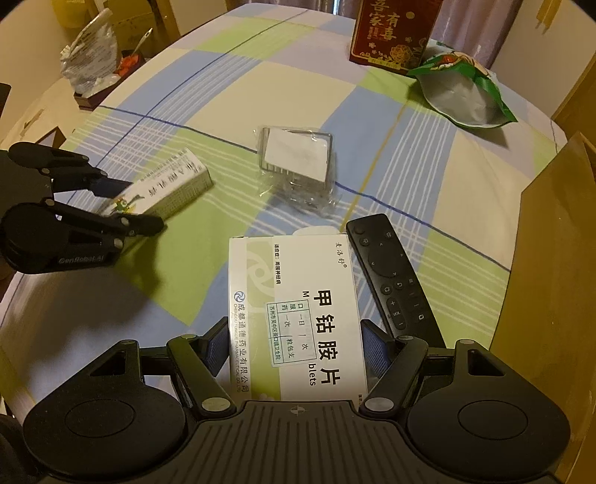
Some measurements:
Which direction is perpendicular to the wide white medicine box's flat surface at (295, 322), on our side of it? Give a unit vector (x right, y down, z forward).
(0.07, -0.45, -0.89)
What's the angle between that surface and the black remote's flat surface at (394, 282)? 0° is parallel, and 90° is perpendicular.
5°.
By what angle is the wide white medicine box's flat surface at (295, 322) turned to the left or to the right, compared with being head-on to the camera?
Right by 4°.
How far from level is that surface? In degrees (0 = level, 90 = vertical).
3°.
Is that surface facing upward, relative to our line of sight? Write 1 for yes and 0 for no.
1
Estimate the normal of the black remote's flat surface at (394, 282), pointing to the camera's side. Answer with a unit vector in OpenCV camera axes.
(-0.01, -0.47, -0.88)
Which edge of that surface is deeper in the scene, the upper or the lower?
Upper.
